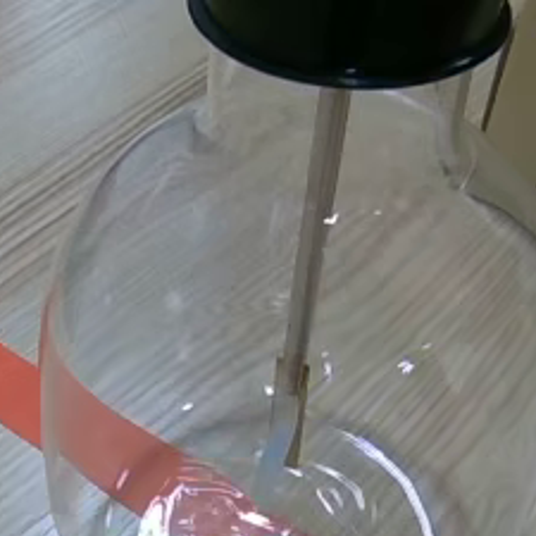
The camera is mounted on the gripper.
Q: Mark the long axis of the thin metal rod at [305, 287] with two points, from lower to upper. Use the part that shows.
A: [278, 464] and [336, 89]
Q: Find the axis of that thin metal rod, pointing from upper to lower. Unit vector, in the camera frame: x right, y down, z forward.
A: (-0.12, 0.96, 0.26)
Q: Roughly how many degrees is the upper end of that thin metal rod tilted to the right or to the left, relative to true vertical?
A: right by 2°
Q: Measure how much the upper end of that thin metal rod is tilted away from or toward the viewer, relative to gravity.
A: away by 23°
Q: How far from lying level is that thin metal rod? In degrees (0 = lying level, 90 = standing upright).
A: 67°
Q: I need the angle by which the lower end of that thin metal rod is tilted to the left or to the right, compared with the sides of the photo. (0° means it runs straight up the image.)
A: left by 9°
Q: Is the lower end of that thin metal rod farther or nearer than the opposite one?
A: farther
